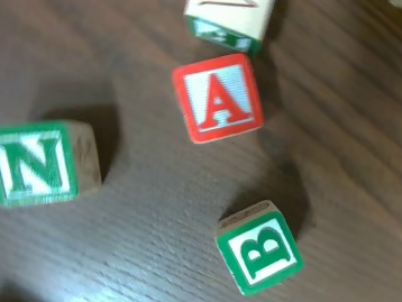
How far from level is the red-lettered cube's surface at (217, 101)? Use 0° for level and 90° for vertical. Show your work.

Normal (right, down, forward): [-0.06, 0.02, -1.00]
Up: [-0.05, 0.01, -1.00]
Result: 1 degree

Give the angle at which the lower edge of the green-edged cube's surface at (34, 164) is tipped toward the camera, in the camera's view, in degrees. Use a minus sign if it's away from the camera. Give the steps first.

Normal (right, down, forward): [-0.05, 0.03, -1.00]
Result: -5

